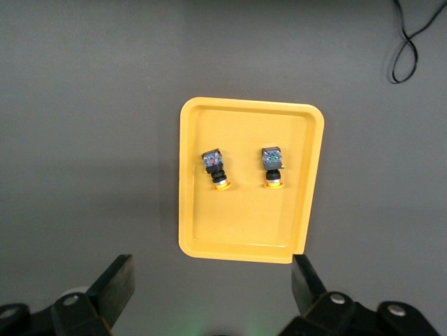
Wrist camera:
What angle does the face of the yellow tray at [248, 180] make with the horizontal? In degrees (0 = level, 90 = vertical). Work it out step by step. Normal (right, down, forward): x=-0.04, y=0.28, z=-0.96
Up: x=-0.04, y=0.27, z=-0.96
Result: 1 deg.
